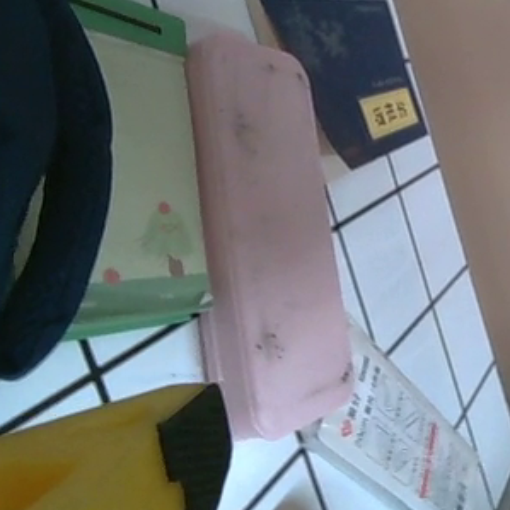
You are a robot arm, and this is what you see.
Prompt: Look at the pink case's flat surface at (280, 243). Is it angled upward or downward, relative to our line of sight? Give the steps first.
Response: Normal (right, down, forward): (0.75, -0.13, -0.65)
Result: Upward.

